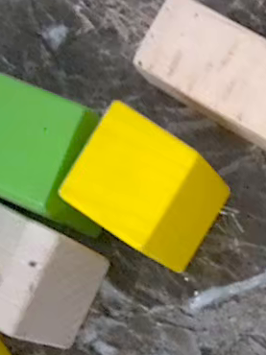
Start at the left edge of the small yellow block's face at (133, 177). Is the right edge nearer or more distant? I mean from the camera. nearer
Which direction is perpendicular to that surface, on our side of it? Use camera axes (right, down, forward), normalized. (-0.42, -0.31, -0.85)
